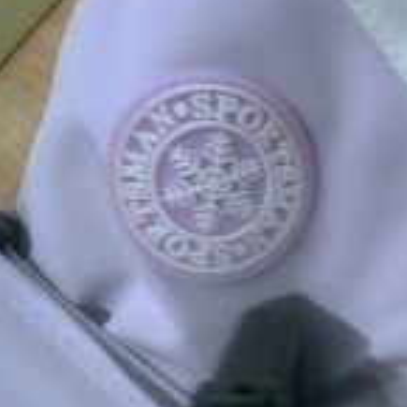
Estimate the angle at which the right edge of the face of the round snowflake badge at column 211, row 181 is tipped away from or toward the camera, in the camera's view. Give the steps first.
Normal (right, down, forward): [-0.19, 0.04, -0.98]
Result: 10° toward

